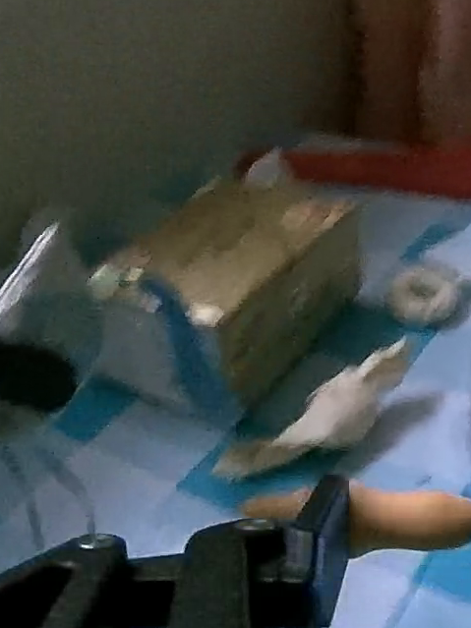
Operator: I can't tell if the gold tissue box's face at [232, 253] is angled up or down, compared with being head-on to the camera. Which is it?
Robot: Up.
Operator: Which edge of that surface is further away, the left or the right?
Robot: Left.
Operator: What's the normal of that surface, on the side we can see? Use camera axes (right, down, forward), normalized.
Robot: [-0.11, -0.83, -0.55]
